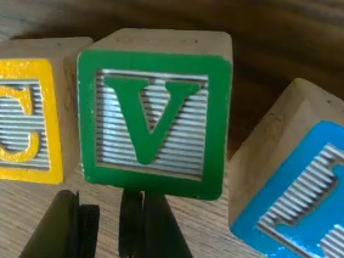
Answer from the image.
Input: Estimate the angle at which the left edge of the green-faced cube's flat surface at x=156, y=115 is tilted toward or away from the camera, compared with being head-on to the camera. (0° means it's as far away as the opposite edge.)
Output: 7° away
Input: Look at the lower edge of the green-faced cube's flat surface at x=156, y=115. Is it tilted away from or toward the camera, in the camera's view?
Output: Away
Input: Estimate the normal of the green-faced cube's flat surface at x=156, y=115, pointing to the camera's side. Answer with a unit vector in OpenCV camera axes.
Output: (-0.08, 0.38, -0.92)
